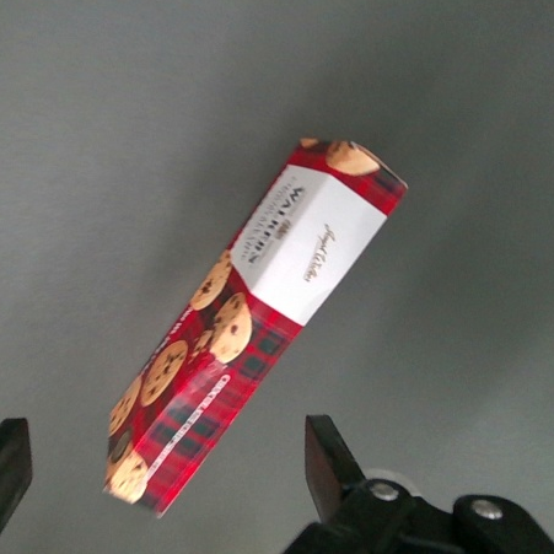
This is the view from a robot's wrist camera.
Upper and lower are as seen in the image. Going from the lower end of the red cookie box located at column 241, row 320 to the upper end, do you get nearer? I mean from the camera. Yep.
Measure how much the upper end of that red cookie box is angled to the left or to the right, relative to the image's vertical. 36° to the right.
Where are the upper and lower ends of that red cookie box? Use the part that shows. column 363, row 148 and column 113, row 496
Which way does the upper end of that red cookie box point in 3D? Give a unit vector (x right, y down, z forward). x=0.58, y=-0.81, z=-0.08
